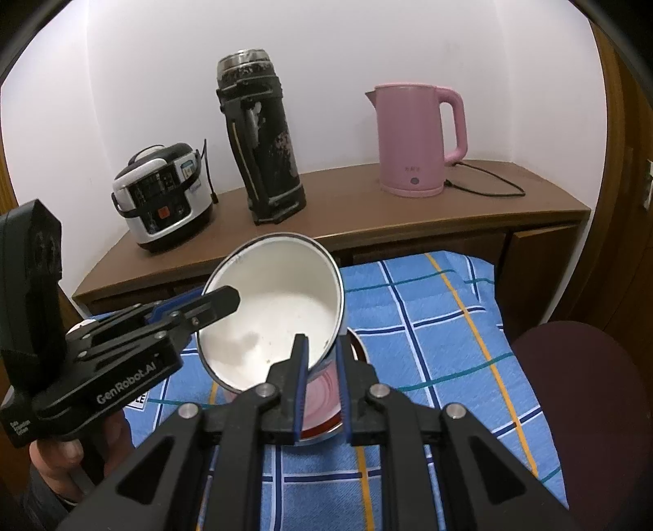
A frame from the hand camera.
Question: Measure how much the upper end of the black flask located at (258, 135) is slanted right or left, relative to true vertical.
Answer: right by 1°

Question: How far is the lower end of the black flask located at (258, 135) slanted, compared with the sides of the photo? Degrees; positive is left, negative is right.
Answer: -12

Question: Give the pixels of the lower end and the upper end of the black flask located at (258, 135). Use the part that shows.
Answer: (279, 222) and (241, 50)

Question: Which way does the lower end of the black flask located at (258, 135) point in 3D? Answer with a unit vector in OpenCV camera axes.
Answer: (0.13, 0.81, 0.56)

